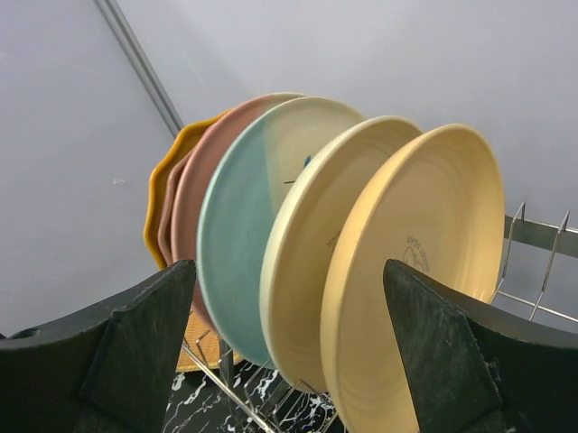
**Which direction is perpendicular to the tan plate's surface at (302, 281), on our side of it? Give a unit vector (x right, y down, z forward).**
[0.70, 0.17, -0.69]

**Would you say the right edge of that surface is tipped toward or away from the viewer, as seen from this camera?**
away from the viewer

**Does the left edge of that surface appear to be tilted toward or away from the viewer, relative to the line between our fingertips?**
toward the viewer

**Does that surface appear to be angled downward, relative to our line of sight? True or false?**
true

